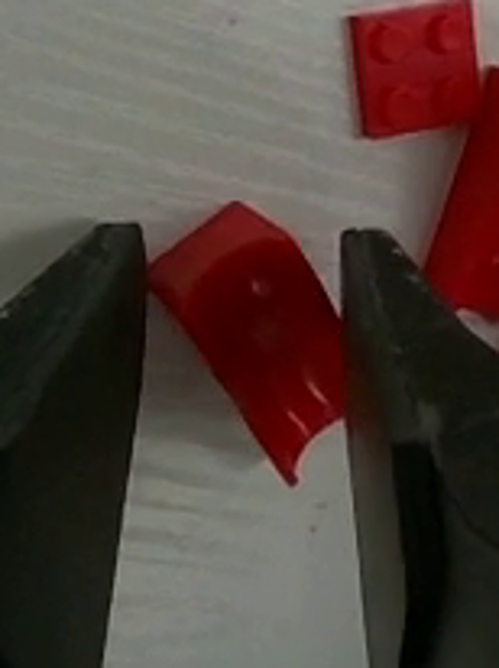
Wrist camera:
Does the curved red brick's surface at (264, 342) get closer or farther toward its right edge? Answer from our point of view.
Farther.
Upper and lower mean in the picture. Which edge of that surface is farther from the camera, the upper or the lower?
Lower.
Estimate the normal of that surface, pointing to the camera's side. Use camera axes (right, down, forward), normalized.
(0.25, 0.28, -0.93)
